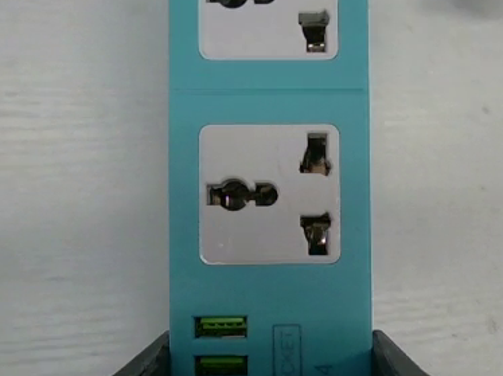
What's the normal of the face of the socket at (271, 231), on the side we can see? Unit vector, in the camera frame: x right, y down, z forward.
x=-0.02, y=-0.08, z=-1.00

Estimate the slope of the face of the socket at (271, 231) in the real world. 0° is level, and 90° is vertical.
7°

